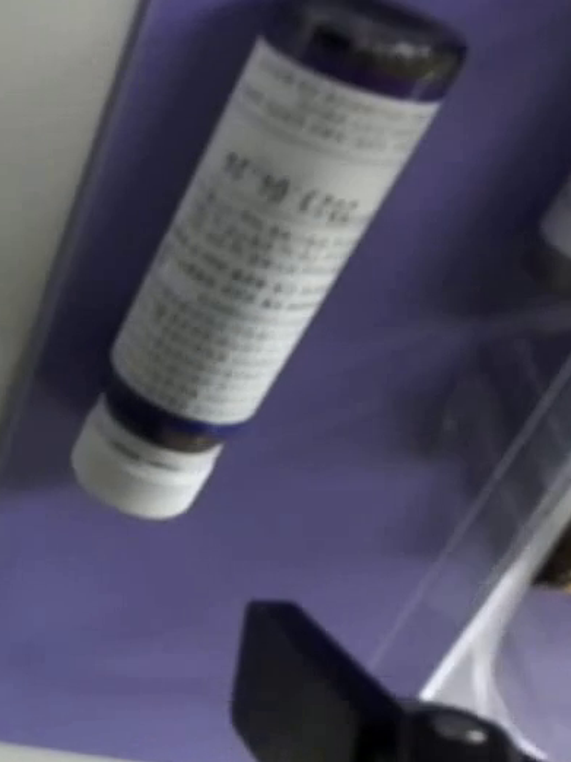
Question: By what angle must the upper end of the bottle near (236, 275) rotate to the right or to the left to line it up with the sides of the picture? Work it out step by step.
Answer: Ends: upper (385, 1); lower (111, 505)
Result: Turn it to the left by 29 deg

